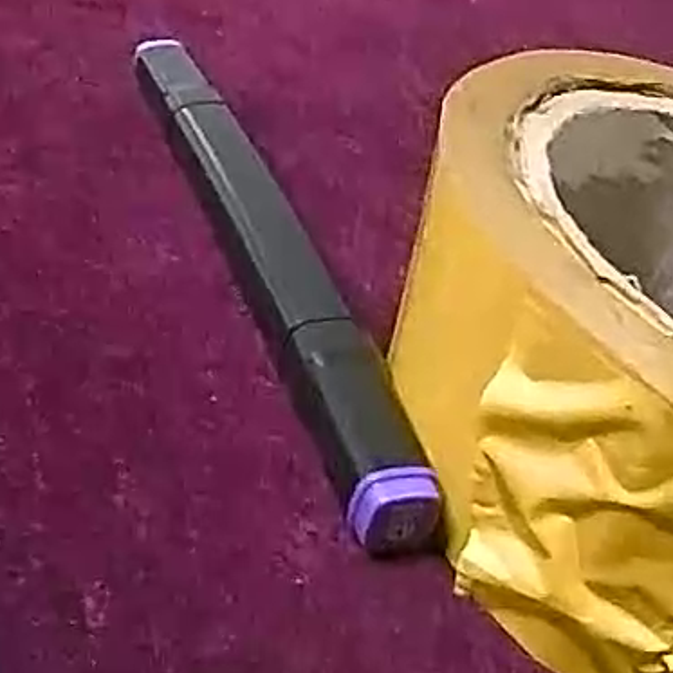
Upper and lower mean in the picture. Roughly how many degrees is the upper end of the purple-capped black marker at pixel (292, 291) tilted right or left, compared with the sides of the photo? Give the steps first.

Ends: upper (145, 42); lower (416, 553)
Result: left by 28 degrees

